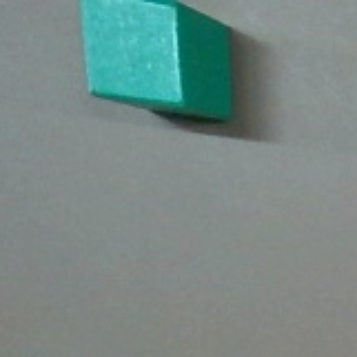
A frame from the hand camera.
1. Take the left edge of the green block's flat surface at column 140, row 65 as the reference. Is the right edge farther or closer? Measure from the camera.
Closer
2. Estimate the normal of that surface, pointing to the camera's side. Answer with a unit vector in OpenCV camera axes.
(-0.48, -0.05, -0.87)
